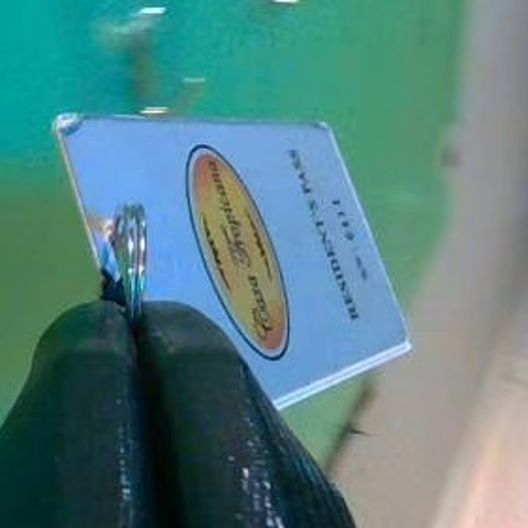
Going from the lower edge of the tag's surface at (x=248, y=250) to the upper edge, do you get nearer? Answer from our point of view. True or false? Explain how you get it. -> Normal (right, down, forward): (0.79, -0.30, -0.54)
Result: False.
